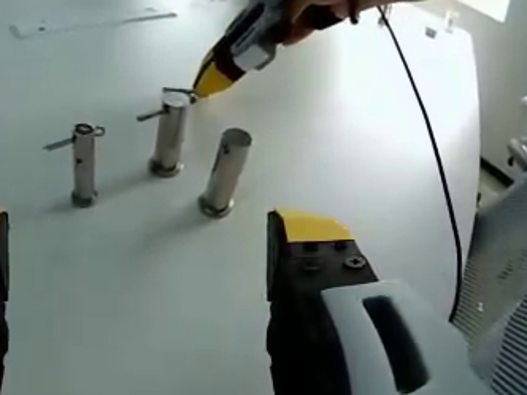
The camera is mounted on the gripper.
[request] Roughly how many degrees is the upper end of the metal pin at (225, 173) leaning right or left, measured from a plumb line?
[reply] left by 1°
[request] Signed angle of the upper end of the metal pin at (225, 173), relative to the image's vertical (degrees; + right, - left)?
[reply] 19
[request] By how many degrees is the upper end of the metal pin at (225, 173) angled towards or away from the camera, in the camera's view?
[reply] towards by 43°
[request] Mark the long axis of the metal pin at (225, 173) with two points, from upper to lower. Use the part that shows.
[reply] (239, 129) and (210, 216)
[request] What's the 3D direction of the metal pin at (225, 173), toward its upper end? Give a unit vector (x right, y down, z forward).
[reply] [0.30, -0.66, -0.69]
